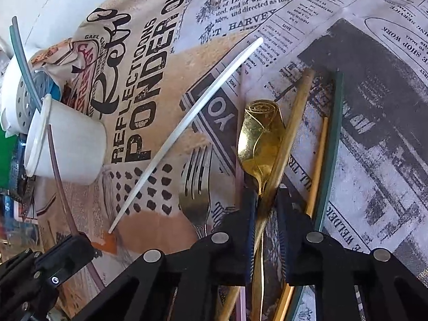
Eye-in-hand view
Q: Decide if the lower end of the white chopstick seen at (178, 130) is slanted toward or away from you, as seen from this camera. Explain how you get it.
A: Ends: lower (109, 233); upper (261, 37)
Axis, upper to lower (right, down, forward): [-0.63, 0.74, 0.24]
Result: Away.
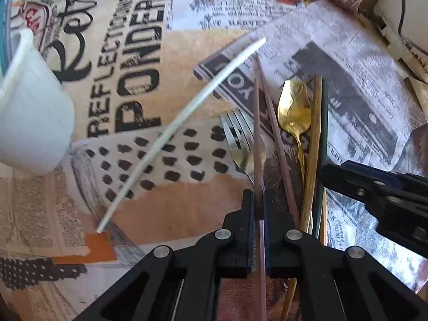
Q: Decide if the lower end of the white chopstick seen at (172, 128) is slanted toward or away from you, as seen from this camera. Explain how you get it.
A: Ends: lower (98, 233); upper (265, 37)
Axis, upper to lower (right, down, forward): [-0.59, 0.78, -0.20]
Result: Toward.
